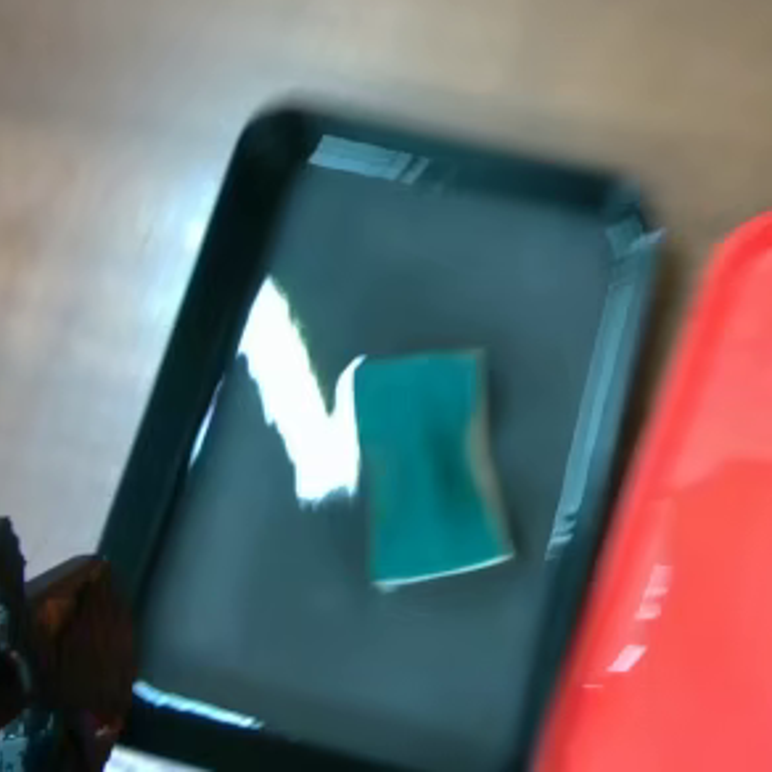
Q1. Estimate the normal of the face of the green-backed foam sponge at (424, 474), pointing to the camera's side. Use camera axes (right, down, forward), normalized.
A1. x=-0.20, y=-0.11, z=-0.97

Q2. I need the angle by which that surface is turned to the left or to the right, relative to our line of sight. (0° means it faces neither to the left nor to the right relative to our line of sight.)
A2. 9° left.

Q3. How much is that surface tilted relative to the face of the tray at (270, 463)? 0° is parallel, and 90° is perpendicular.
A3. 0°.

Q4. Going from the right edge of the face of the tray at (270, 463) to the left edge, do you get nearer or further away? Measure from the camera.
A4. Further away.

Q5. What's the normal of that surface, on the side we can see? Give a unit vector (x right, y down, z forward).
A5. x=-0.20, y=-0.12, z=-0.97

